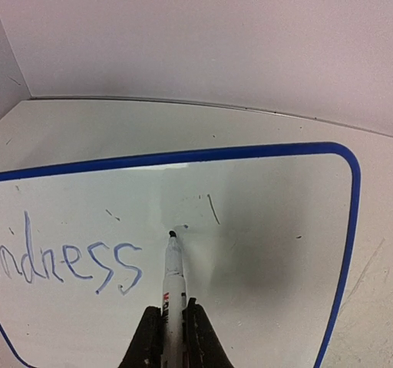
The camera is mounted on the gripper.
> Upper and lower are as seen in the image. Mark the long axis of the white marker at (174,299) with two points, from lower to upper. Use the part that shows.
(172,367) and (175,231)
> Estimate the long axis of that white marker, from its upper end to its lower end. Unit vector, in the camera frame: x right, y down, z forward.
(0.07, 0.24, -0.97)
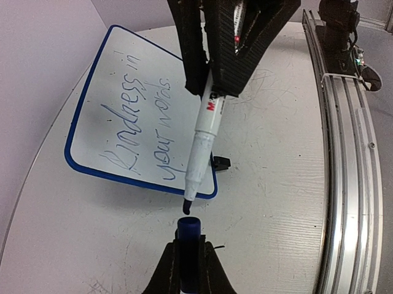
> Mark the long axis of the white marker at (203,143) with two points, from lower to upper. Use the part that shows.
(185,214) and (219,73)
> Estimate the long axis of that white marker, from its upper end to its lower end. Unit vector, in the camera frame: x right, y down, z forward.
(-0.23, 0.97, 0.03)
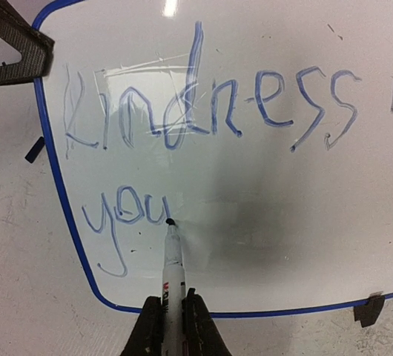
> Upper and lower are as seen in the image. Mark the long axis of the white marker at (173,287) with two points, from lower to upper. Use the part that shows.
(173,355) and (173,219)
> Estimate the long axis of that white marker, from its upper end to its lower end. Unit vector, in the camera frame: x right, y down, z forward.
(0.09, 0.36, -0.93)
